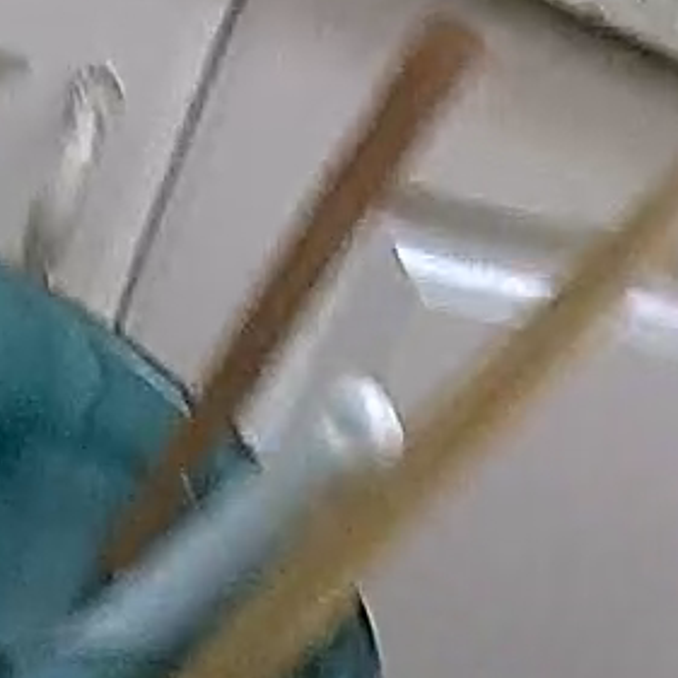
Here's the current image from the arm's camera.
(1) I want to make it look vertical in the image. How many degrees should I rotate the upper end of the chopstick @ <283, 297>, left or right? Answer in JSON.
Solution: {"turn": "left", "degrees": 33}
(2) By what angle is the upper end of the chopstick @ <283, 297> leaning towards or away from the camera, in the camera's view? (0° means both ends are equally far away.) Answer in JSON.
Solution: {"direction": "away", "degrees": 2}
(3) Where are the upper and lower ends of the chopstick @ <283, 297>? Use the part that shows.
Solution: <464, 22> and <108, 581>
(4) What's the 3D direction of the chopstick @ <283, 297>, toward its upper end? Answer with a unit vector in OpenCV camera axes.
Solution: x=0.53, y=-0.85, z=0.03
